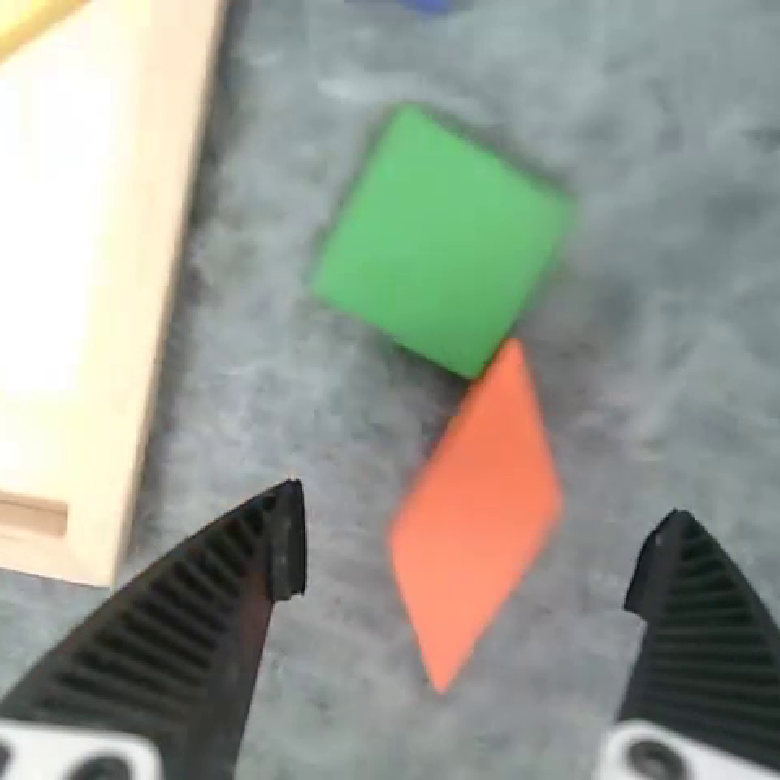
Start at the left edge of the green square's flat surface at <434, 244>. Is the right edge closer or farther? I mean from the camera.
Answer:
Farther.
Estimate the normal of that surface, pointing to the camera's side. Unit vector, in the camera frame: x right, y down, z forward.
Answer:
(0.14, 0.30, -0.94)
